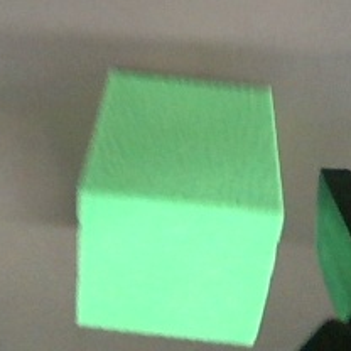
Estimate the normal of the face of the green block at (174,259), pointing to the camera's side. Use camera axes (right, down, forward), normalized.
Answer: (-0.07, 0.63, -0.77)
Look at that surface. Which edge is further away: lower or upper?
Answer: The lower edge.
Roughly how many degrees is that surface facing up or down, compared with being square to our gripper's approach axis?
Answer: Down by 16 degrees.
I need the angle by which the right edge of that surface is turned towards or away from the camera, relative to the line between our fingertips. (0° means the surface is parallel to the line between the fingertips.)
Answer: Towards the camera by 5 degrees.
